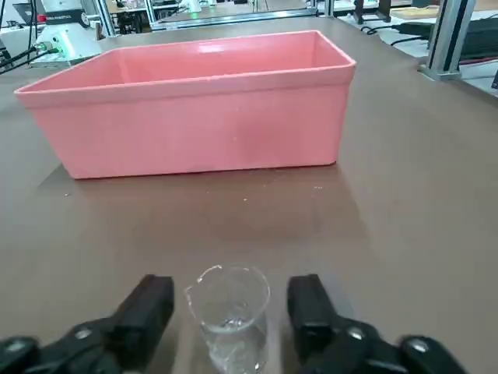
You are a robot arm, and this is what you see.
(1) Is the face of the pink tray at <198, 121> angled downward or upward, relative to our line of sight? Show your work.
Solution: Normal (right, down, forward): [-0.03, 0.64, -0.77]
Result: Downward
